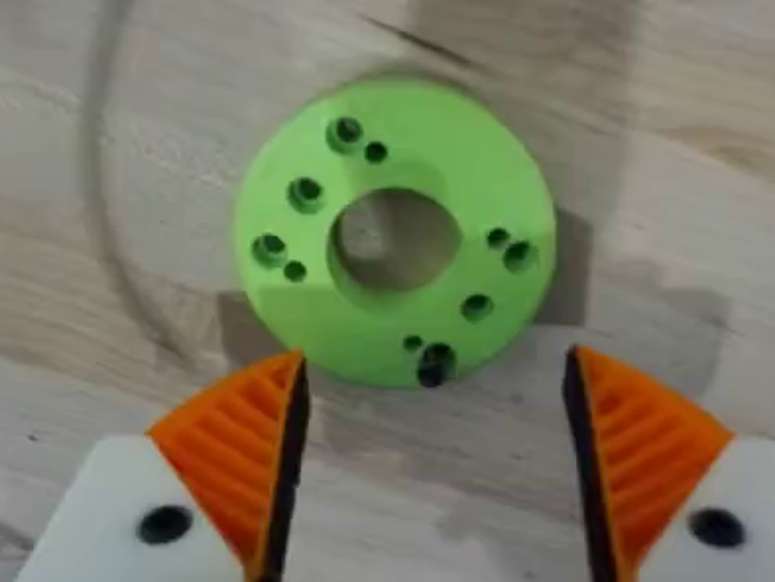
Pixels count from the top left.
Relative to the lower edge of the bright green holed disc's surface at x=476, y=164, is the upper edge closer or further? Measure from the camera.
closer
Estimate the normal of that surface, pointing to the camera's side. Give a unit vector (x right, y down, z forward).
x=-0.01, y=0.40, z=-0.92
